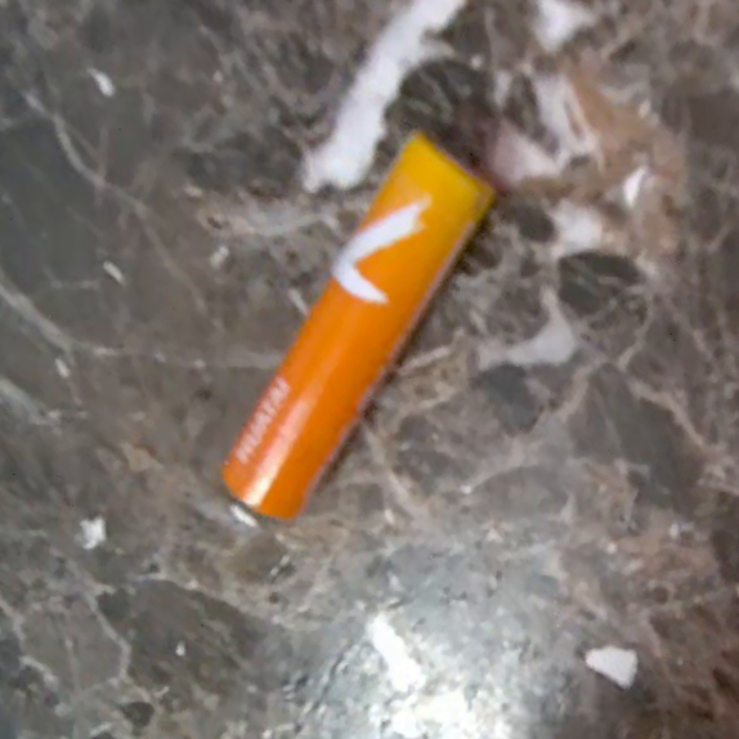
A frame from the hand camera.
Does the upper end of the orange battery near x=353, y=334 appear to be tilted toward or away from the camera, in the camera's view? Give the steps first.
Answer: Ends: upper x=455, y=158; lower x=251, y=508
Axis, lower to upper (right, down, forward): x=0.51, y=-0.81, z=-0.30
Result: toward
